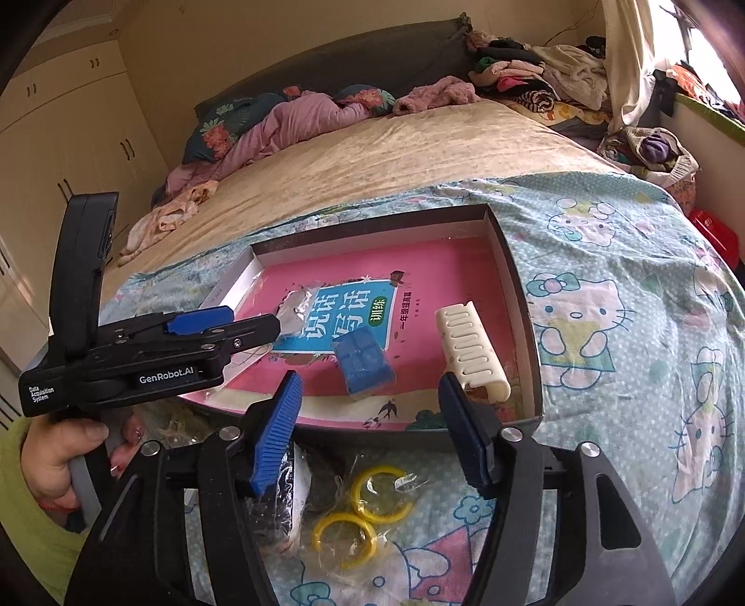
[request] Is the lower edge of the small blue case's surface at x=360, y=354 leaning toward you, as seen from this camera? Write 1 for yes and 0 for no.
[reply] 1
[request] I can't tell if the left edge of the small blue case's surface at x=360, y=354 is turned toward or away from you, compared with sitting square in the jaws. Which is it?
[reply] away
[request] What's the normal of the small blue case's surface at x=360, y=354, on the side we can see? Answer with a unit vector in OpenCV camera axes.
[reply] [-0.20, -0.74, -0.64]
